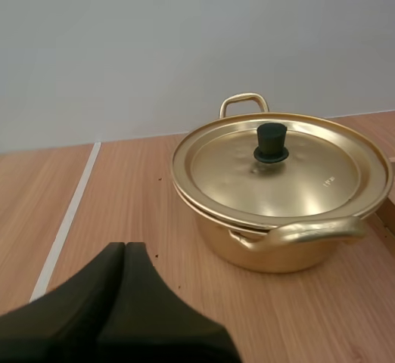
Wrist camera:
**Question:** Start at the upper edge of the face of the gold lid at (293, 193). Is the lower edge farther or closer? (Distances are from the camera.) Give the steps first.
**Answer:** Normal (right, down, forward): x=-0.08, y=-0.78, z=-0.62
Result: Closer

